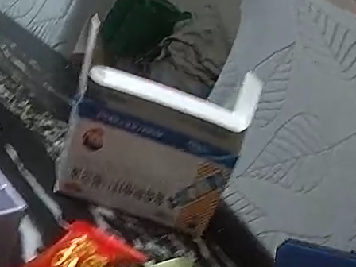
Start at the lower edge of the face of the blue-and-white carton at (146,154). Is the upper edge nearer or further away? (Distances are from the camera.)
nearer
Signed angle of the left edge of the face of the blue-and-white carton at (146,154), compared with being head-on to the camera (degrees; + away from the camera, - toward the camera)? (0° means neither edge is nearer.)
-7
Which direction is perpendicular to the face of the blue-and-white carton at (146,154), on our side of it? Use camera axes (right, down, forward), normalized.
x=0.17, y=0.42, z=-0.89
